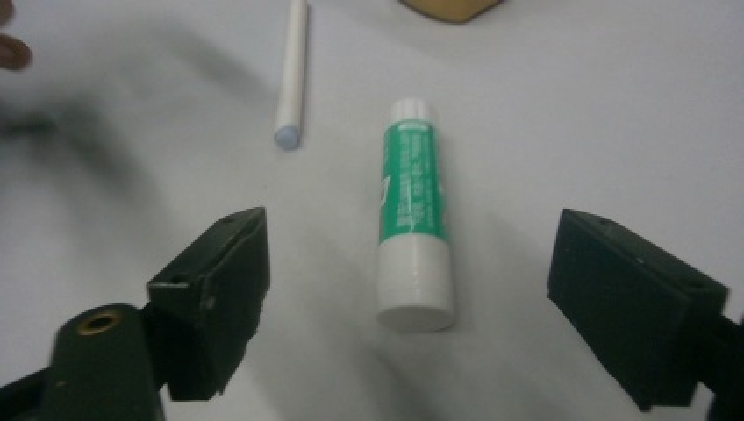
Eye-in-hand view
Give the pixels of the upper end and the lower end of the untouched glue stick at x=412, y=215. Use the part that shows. x=411, y=98 and x=413, y=332
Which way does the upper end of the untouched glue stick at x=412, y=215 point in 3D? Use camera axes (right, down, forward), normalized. [0.05, -0.83, 0.56]
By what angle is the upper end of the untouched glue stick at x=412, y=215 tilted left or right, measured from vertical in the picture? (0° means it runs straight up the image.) Left by 1°.
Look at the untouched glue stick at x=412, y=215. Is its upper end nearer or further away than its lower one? Further away.
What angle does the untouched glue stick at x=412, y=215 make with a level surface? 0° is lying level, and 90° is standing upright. 0°.
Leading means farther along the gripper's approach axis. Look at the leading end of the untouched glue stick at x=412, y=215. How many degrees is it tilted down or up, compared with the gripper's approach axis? Up by 38°.
